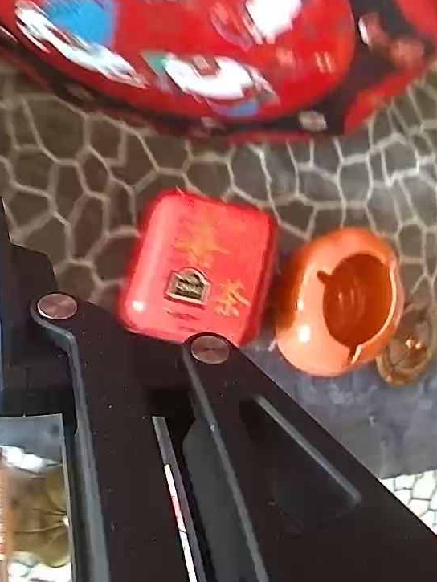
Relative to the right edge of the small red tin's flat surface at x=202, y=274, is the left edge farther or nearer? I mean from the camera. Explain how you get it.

Normal (right, down, forward): x=0.25, y=-0.06, z=-0.97
Result: Nearer

